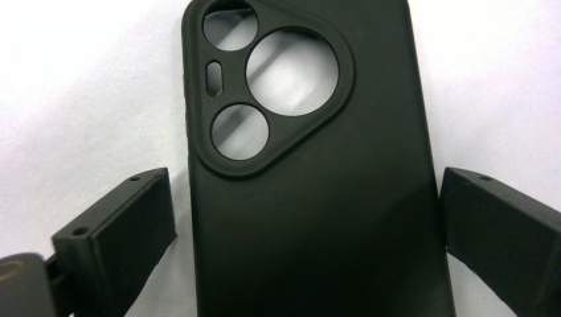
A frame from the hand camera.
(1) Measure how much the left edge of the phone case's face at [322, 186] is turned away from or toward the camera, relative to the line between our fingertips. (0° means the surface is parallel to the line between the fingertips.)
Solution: 0 deg
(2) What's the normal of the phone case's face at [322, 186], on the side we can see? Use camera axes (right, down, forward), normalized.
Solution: (0.01, -0.09, -1.00)
